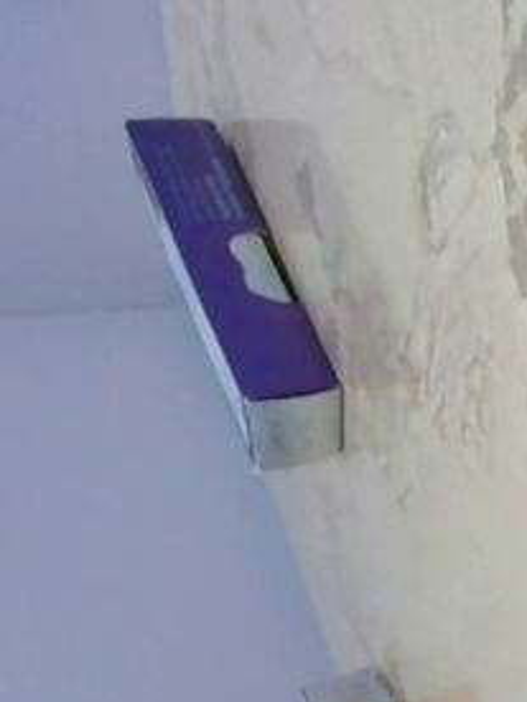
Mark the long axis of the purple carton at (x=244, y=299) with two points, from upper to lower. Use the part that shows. (x=167, y=116) and (x=310, y=459)
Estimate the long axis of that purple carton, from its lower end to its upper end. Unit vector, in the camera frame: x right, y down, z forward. x=-0.23, y=-0.71, z=0.66
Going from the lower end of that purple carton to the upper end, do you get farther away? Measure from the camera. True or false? True.
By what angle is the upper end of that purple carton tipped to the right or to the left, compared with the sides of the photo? 23° left.
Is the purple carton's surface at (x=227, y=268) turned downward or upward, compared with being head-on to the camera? Up.
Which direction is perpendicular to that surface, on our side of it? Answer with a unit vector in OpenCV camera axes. x=-0.14, y=-0.66, z=-0.73
